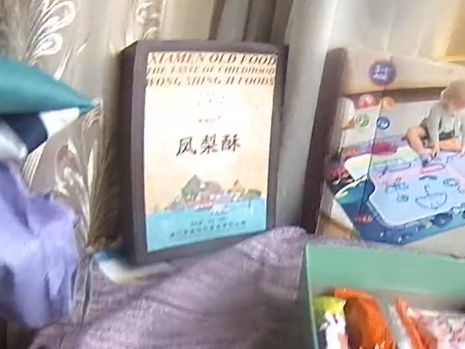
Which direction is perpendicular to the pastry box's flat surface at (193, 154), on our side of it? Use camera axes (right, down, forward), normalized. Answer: [0.44, 0.12, -0.89]
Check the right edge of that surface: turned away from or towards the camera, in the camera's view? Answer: Away.
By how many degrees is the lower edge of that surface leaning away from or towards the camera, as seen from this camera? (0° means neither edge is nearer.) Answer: Away by 5 degrees.
